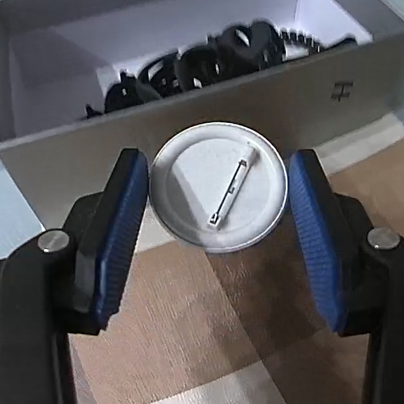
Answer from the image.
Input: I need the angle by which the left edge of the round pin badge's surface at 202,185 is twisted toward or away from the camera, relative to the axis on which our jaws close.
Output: Away from the camera by 2 degrees.
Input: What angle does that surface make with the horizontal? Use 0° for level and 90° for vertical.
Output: 12 degrees.
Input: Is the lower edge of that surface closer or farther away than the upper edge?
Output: Closer.
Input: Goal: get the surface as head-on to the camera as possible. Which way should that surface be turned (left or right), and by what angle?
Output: Turn it right by 3 degrees.
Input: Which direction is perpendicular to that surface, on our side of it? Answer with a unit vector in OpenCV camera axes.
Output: (-0.05, -0.30, -0.95)
